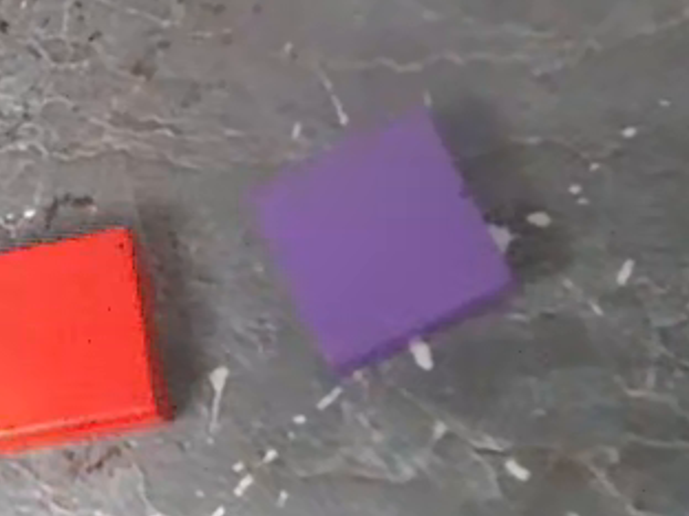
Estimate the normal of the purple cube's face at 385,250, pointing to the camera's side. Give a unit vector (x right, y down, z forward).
[-0.08, -0.18, -0.98]
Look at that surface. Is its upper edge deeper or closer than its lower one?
Deeper
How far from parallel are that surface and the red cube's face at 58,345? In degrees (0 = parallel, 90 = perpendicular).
0°
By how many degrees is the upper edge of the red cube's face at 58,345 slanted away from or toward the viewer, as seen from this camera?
Away from the viewer by 8°
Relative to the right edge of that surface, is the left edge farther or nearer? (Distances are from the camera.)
Farther
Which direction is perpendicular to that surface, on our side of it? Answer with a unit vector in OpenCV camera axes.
[-0.08, -0.18, -0.98]
